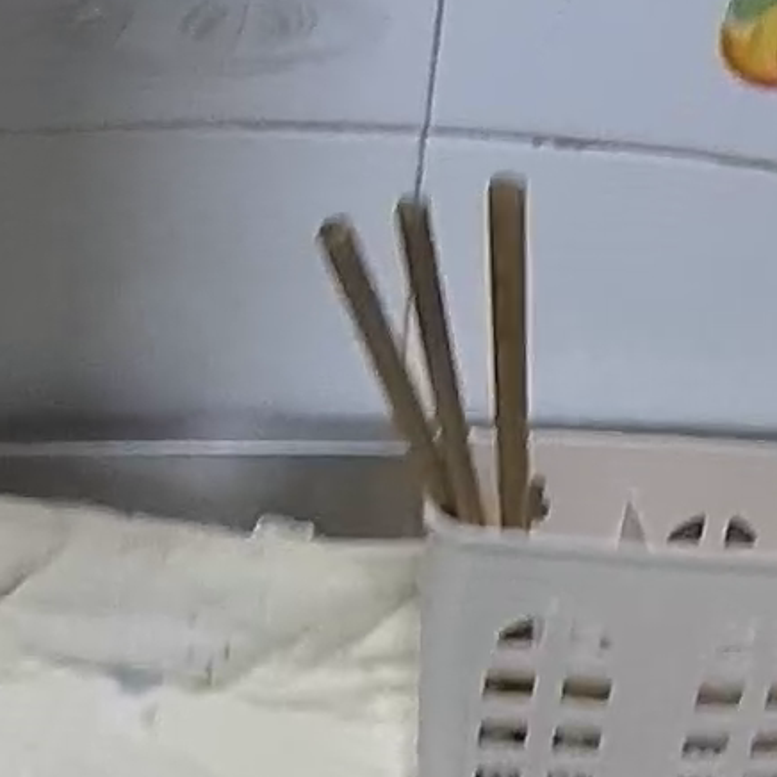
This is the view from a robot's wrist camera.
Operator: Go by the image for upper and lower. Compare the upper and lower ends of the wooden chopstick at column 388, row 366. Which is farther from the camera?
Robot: The lower end
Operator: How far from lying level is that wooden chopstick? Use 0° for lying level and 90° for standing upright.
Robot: 64°
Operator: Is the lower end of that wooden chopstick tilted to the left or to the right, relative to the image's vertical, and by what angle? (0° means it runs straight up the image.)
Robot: 22° to the right
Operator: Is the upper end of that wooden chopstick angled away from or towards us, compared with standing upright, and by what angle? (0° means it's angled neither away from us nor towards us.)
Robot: 17° towards us
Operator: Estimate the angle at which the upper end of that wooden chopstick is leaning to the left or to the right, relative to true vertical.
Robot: 21° to the left
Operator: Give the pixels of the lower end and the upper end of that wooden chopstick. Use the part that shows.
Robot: column 448, row 513 and column 330, row 218
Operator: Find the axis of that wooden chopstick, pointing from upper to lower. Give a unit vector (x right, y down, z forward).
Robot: (0.31, 0.74, 0.59)
